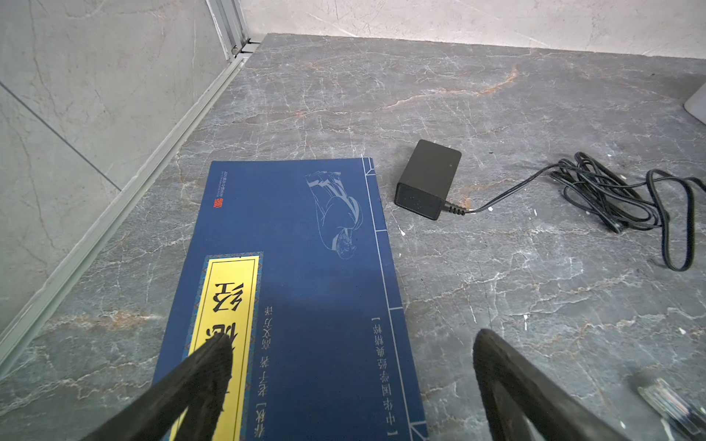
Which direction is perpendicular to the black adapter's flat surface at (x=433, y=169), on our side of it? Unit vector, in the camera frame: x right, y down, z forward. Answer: (0.01, -0.54, -0.84)
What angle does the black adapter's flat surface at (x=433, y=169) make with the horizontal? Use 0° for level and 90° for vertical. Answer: 1 degree
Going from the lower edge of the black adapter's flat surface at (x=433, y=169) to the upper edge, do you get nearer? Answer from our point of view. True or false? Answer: false
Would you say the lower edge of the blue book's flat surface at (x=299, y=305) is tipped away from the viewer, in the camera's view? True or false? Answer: false
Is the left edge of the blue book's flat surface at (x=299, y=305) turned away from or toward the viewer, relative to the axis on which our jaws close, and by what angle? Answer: toward by 2 degrees
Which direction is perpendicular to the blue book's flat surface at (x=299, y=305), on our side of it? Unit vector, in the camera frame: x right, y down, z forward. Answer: (0.05, -0.54, -0.84)
